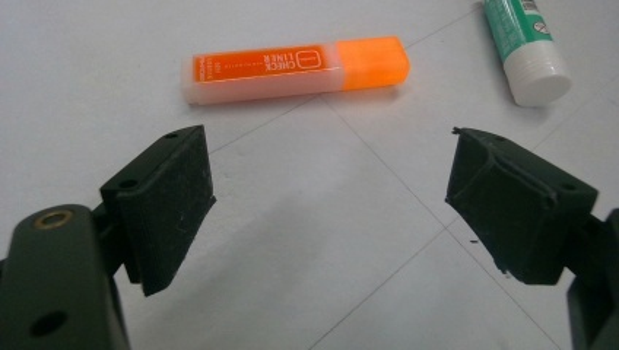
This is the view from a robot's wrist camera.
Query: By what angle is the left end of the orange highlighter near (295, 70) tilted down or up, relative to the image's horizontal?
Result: down by 6 degrees
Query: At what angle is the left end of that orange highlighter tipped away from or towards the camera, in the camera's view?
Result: towards the camera by 8 degrees
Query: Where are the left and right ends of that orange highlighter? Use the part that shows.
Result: (180, 82) and (409, 59)
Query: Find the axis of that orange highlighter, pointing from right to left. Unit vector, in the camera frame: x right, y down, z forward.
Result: (-0.98, 0.14, -0.12)
